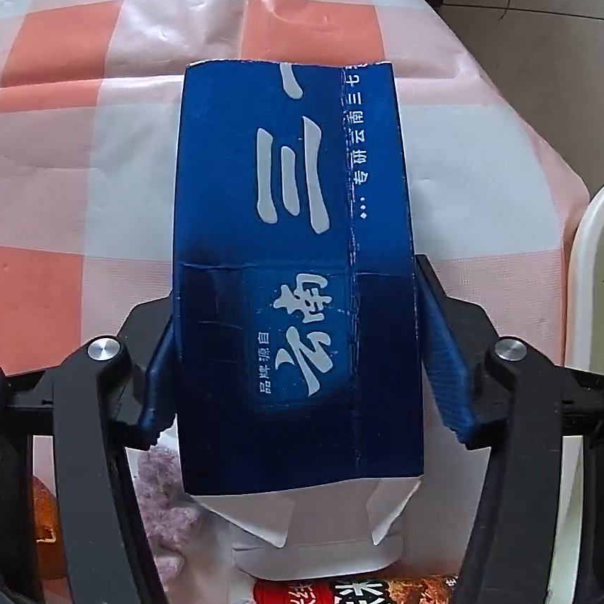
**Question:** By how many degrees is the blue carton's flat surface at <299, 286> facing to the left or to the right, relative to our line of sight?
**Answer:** right by 8°

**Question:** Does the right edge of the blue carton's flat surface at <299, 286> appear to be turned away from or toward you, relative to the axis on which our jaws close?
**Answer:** away

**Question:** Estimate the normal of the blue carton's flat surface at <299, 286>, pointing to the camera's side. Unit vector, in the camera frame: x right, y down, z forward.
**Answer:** (0.15, 0.03, -0.99)

